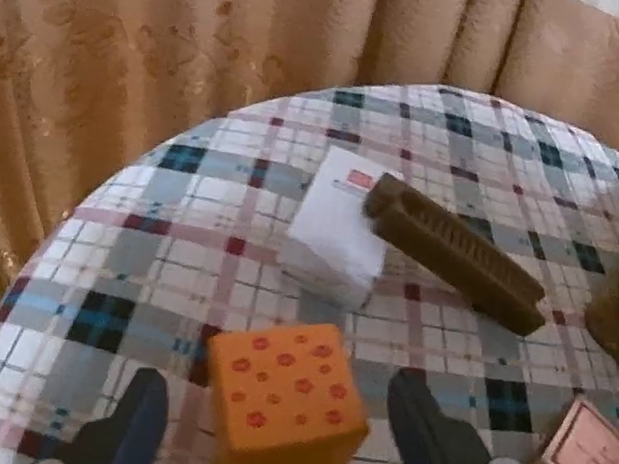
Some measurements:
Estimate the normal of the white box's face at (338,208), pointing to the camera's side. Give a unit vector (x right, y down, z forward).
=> (0.28, -0.69, -0.67)
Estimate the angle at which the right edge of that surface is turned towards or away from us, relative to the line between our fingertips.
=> Away from us by 12°
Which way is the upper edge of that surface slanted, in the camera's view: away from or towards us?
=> Away from us
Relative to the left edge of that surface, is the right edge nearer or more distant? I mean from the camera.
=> More distant
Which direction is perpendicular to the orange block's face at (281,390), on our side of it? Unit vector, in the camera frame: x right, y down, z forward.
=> (0.20, -0.72, -0.67)
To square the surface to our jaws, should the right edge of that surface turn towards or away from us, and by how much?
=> Turn it towards us by 8°
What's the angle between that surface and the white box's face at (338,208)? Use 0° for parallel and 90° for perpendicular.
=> 5°
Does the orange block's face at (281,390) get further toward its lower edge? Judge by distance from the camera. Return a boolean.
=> False
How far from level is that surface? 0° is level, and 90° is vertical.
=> 1°
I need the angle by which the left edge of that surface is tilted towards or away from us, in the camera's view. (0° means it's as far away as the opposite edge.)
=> Towards us by 10°
